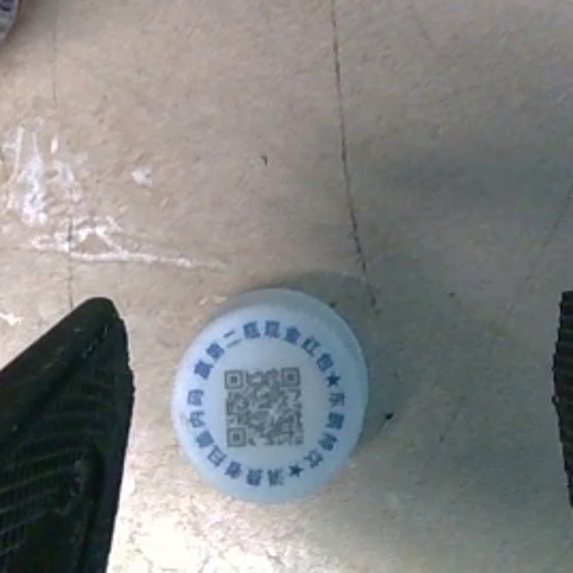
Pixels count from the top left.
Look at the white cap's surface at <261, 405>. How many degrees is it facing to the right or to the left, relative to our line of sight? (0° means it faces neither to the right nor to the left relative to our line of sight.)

Left by 6°

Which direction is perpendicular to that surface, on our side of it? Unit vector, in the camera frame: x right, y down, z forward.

(-0.08, -0.01, -1.00)

